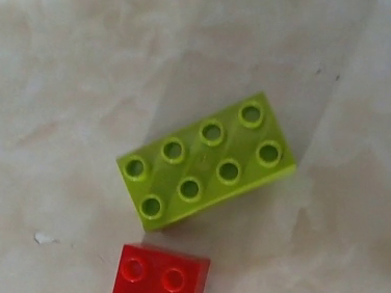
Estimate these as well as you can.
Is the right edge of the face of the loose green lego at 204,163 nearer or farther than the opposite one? Nearer
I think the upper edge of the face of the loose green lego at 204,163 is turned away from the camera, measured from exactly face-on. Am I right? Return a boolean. True
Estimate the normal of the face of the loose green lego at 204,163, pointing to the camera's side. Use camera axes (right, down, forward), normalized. x=-0.25, y=-0.22, z=-0.94
